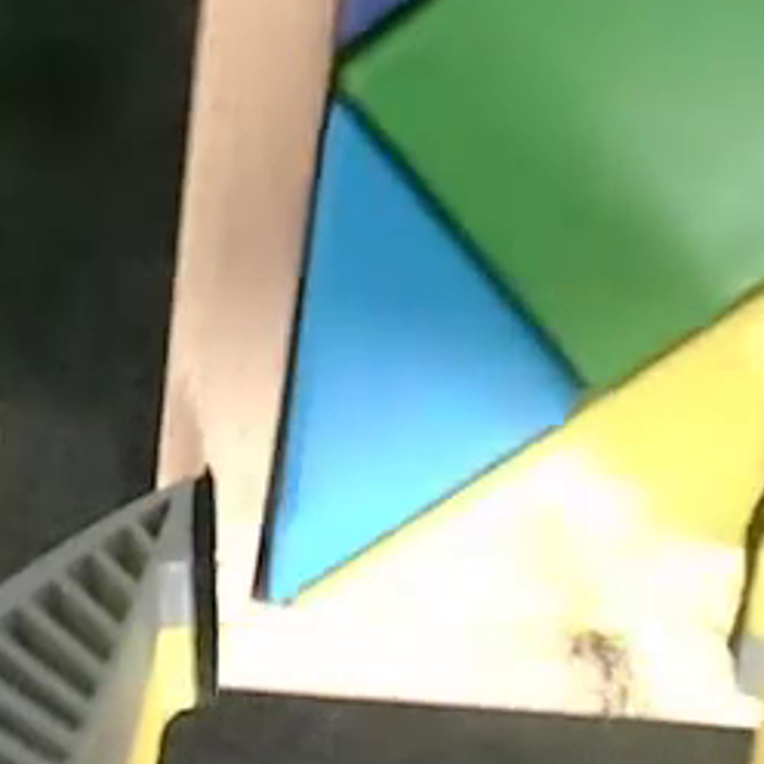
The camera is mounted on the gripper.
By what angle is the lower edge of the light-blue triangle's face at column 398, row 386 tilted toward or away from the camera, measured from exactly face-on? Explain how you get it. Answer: Normal (right, down, forward): (0.07, 0.51, -0.86)
Result: Away from the camera by 31°.
